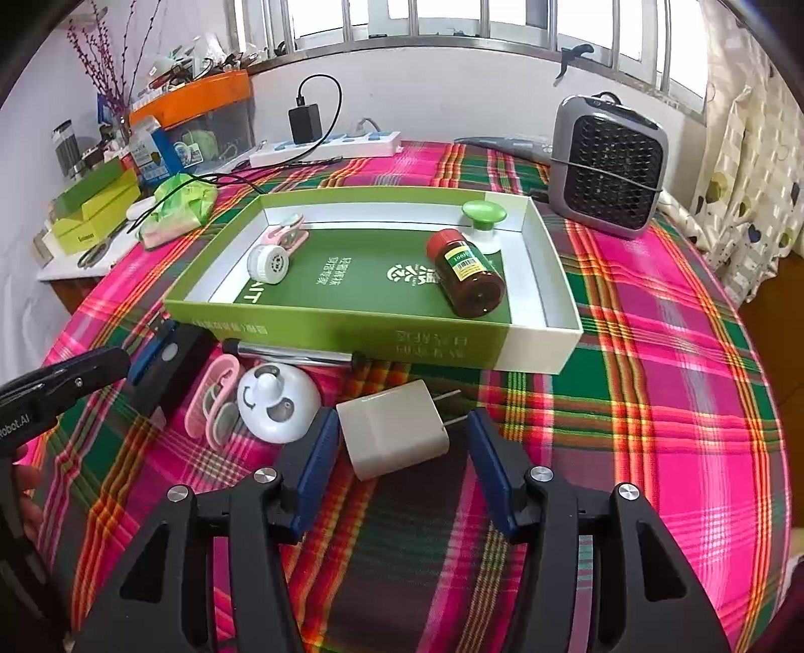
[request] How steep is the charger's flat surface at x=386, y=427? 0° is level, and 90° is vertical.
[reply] 4°
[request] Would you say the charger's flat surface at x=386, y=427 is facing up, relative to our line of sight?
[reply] yep
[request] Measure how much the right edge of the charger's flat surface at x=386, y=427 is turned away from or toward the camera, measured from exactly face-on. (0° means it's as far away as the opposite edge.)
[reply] 2° toward
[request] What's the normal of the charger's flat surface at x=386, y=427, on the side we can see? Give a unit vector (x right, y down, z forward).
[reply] x=0.01, y=-0.63, z=-0.78
